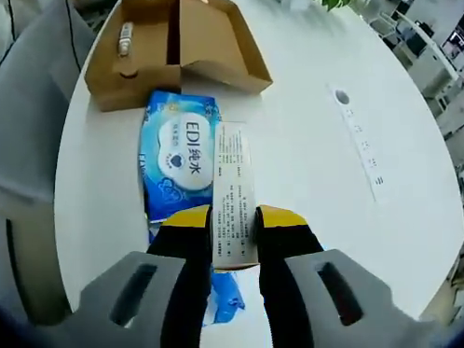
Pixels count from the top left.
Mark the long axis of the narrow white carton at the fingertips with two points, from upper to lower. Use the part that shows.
(232, 123) and (233, 270)
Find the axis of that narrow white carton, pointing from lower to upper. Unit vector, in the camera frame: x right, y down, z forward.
(0.00, -0.87, 0.49)
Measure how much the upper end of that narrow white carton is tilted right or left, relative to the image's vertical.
Left by 1 degree.
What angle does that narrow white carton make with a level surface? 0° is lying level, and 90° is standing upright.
13 degrees.
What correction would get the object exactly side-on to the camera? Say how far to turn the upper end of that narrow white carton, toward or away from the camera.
Turn it toward the camera by 27 degrees.
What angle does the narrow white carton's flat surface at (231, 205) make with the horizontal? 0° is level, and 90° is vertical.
14 degrees.
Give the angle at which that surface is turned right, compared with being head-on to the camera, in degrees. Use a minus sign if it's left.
3
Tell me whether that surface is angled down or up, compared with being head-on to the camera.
Up.
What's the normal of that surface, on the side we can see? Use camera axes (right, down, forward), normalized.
(0.05, -0.49, -0.87)
